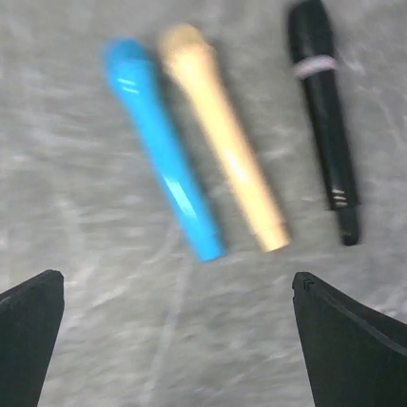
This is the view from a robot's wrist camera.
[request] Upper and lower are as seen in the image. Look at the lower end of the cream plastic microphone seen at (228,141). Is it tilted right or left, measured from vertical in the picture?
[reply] Right
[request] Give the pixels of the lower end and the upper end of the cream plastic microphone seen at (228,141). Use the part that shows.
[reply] (278,248) and (175,26)
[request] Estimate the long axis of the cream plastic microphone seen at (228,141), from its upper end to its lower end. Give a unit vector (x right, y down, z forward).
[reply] x=0.42, y=0.91, z=-0.05
